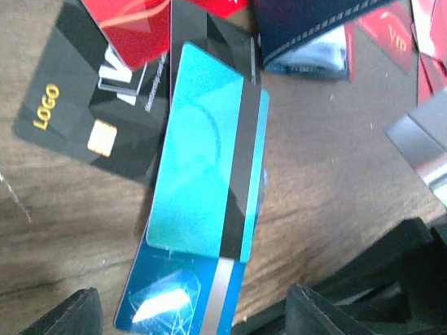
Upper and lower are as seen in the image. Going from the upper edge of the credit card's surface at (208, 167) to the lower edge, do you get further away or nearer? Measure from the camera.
Nearer
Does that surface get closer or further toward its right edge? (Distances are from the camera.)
Further
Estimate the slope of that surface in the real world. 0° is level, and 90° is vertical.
0°
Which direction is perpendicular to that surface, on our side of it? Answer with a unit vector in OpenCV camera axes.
[0.64, -0.12, -0.76]
